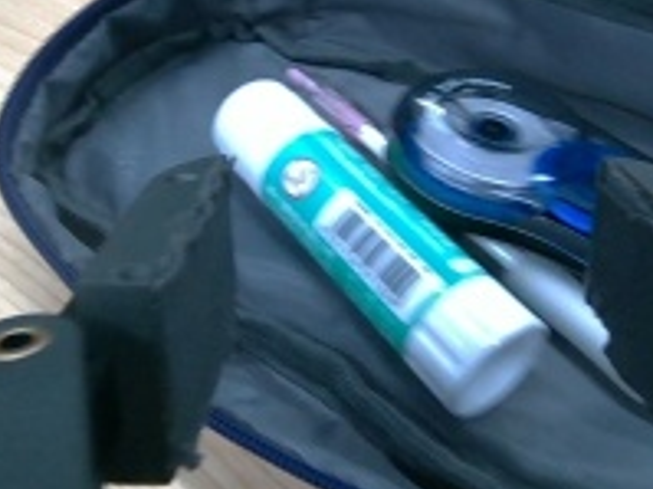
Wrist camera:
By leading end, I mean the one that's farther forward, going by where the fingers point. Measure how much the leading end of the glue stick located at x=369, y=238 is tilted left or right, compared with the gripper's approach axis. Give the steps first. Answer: Ends: upper x=230, y=96; lower x=514, y=385
Axis, lower to upper (right, down, forward): (-0.58, -0.63, 0.52)
Fingers: (0.03, -0.40, 0.92)
Result: Left by 40°
